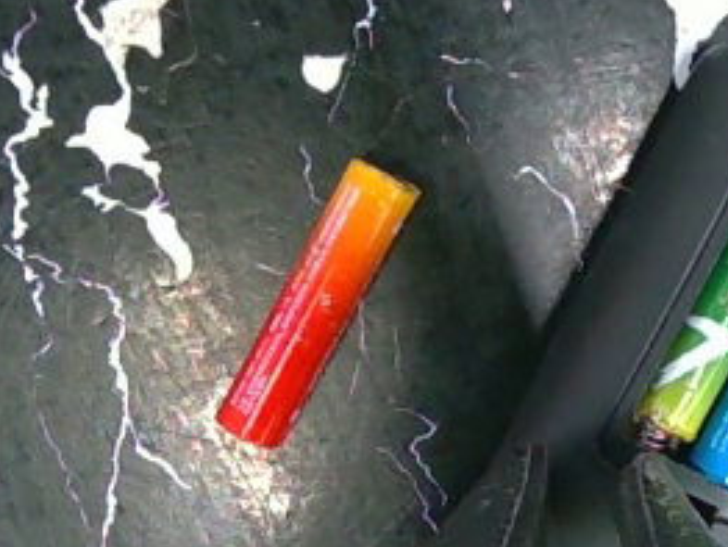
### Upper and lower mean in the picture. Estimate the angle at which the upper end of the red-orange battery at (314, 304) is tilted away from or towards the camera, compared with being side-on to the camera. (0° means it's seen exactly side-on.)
13 degrees towards the camera

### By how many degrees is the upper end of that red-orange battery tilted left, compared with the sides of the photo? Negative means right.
-26

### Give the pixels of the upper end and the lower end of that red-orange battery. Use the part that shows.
(382, 168) and (245, 443)

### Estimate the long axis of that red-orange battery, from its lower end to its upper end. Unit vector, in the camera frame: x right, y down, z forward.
(0.44, -0.88, -0.18)

